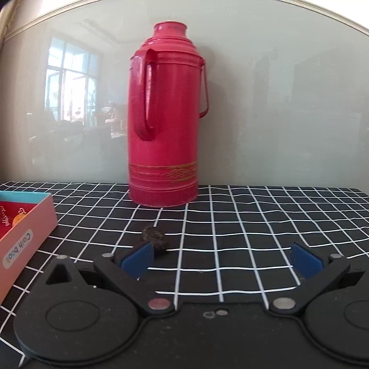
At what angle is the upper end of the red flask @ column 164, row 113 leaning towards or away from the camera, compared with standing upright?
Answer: 1° towards the camera
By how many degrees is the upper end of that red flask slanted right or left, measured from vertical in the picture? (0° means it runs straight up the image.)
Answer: 4° right
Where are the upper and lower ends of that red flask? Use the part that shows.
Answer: column 174, row 21 and column 162, row 206
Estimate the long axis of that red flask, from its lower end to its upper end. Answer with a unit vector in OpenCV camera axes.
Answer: [0.03, -0.93, -0.36]
